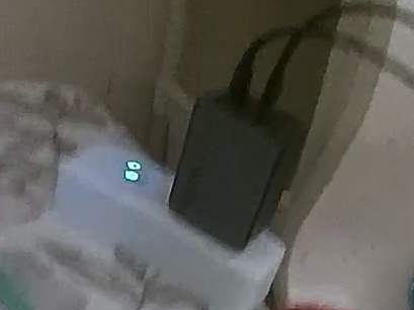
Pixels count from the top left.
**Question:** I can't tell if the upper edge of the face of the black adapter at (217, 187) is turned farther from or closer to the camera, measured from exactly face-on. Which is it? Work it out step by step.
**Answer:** Normal (right, down, forward): (-0.38, 0.31, -0.87)
Result: closer to the camera

